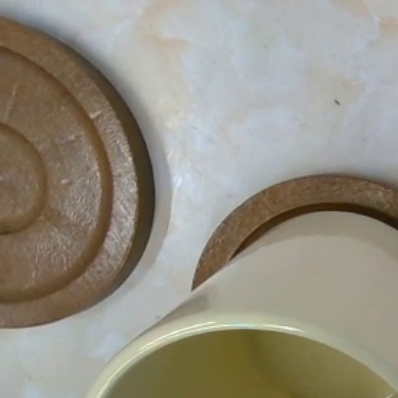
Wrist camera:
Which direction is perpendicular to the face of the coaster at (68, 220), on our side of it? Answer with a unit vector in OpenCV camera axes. [-0.43, 0.07, -0.90]
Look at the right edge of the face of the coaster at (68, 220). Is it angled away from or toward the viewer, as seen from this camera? toward
